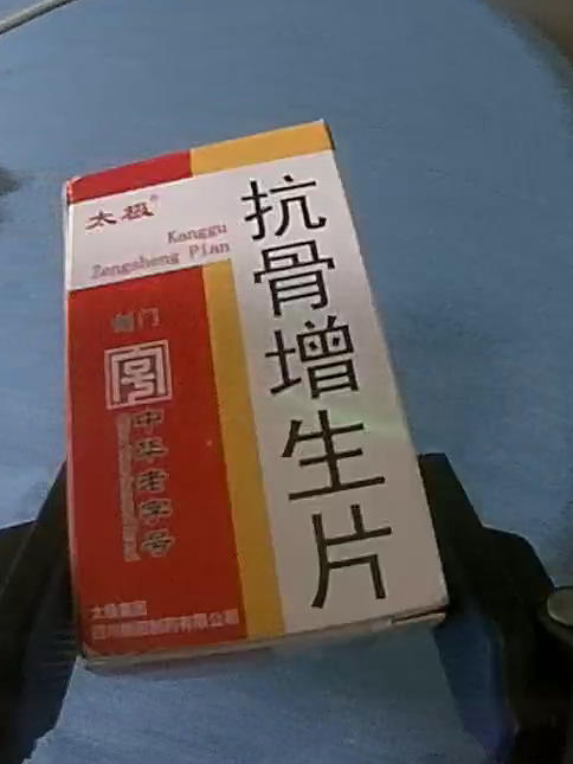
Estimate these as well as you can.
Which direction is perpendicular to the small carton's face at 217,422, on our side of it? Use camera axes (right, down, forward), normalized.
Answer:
(-0.10, -0.46, -0.88)
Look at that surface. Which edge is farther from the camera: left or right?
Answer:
left
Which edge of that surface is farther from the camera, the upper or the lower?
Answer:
upper
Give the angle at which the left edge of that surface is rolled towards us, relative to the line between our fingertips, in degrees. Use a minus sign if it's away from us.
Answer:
-9
